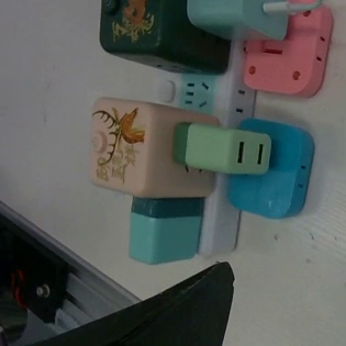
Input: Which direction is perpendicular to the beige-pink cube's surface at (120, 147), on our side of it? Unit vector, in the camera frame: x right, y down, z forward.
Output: x=-0.74, y=-0.04, z=-0.67
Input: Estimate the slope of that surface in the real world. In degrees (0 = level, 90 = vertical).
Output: 3 degrees
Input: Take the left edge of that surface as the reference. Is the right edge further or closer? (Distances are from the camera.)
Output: Closer
